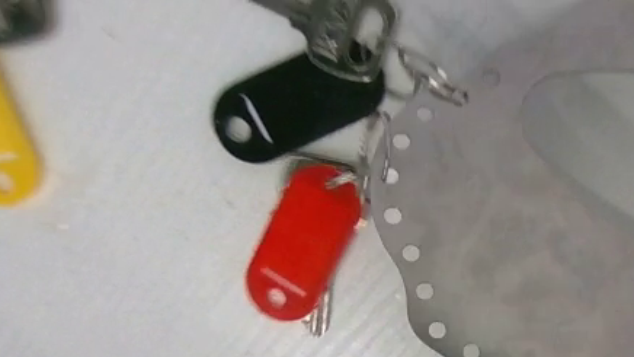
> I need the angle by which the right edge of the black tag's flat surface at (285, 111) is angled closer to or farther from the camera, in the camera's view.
closer by 18 degrees
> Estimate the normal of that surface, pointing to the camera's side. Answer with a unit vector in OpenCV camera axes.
[-0.28, 0.05, -0.96]
